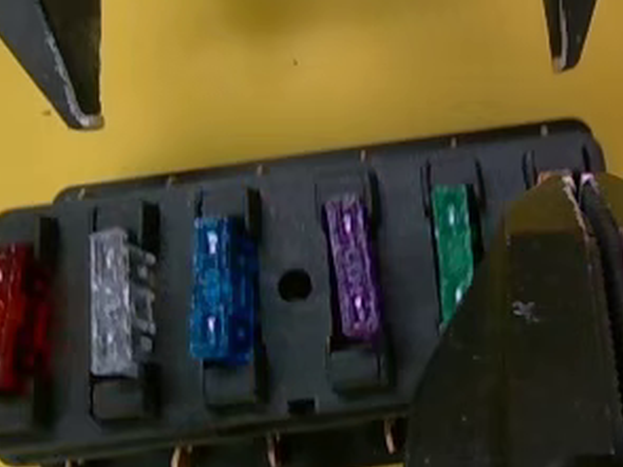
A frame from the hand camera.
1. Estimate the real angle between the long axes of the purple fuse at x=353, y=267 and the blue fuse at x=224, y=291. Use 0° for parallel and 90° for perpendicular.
9°.
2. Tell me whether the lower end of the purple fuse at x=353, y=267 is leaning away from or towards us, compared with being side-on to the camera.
Towards.
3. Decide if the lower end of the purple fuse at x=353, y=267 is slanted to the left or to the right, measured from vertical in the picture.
Right.
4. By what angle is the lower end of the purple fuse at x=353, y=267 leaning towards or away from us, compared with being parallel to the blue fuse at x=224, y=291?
2° away.
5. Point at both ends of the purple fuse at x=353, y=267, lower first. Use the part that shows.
x=365, y=340 and x=342, y=195
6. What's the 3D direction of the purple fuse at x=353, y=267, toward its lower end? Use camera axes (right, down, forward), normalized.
(0.15, 0.95, -0.29)
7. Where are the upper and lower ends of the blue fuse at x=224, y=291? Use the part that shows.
x=228, y=218 and x=219, y=365
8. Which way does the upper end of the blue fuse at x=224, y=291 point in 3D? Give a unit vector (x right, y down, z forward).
(0.01, -0.95, 0.31)
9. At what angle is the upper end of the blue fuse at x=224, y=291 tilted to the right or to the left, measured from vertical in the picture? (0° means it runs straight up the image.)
4° right.
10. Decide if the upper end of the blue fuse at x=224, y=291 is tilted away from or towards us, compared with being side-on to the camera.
Away.
